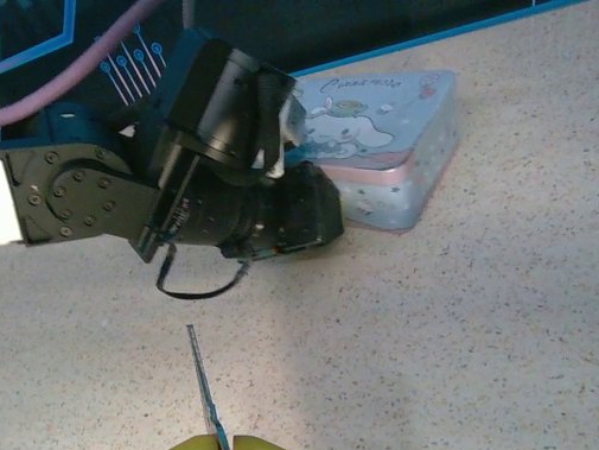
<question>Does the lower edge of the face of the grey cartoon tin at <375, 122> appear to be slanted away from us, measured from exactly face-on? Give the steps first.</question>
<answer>Normal (right, down, forward): x=-0.32, y=-0.67, z=-0.67
Result: no</answer>
